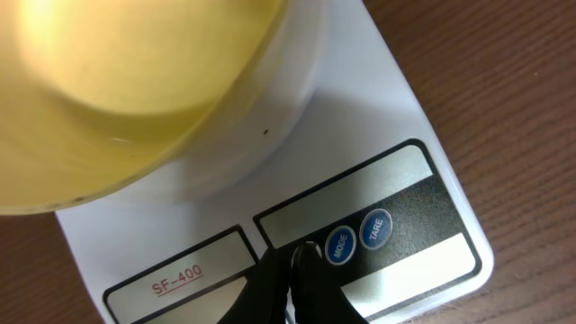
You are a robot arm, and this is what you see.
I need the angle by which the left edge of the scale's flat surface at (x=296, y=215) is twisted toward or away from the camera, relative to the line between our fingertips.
6 deg away.
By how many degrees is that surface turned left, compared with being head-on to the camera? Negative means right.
5
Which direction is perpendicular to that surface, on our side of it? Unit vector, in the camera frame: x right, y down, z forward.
x=-0.11, y=0.06, z=-0.99
